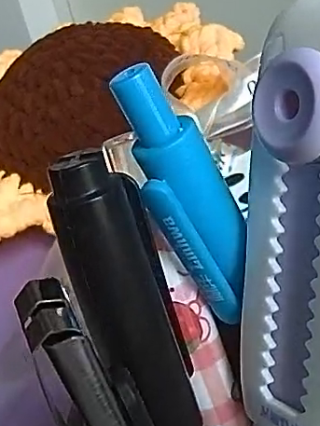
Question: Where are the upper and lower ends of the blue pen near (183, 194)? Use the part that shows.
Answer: (130, 67) and (240, 319)

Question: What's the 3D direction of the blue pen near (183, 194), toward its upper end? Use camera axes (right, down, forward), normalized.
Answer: x=-0.41, y=-0.89, z=-0.20

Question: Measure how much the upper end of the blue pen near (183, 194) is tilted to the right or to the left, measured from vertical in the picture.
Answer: 24° left

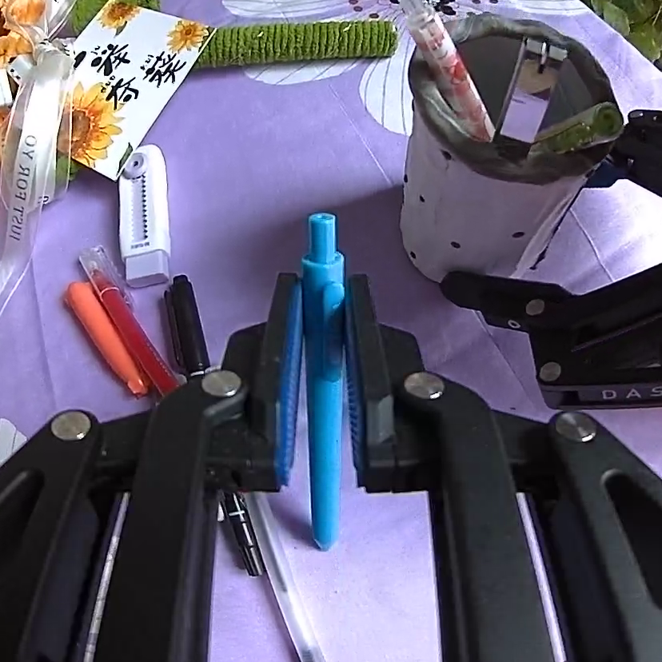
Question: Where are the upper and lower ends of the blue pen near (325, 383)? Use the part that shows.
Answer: (324, 213) and (327, 550)

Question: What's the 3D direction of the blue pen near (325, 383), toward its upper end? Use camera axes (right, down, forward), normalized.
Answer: x=0.00, y=-0.83, z=-0.56

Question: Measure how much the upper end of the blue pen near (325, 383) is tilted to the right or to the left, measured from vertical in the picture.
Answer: 0°

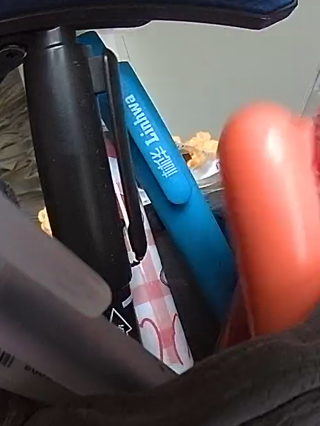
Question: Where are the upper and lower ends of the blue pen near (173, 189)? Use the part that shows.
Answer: (113, 66) and (231, 317)

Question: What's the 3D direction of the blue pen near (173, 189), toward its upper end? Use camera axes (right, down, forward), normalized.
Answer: x=-0.43, y=-0.90, z=-0.01

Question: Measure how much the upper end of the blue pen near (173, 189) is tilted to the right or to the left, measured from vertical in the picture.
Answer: 25° left

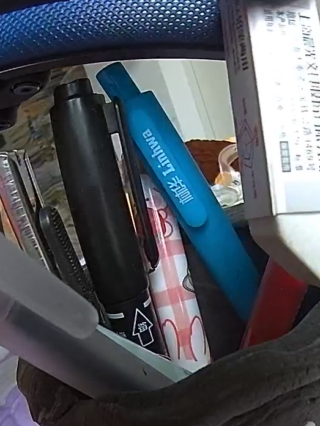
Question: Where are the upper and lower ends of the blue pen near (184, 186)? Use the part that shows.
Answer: (110, 64) and (256, 314)

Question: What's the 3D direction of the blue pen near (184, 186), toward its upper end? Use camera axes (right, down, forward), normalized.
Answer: x=-0.51, y=-0.86, z=0.09

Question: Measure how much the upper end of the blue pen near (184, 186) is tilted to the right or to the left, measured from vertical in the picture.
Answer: 30° left

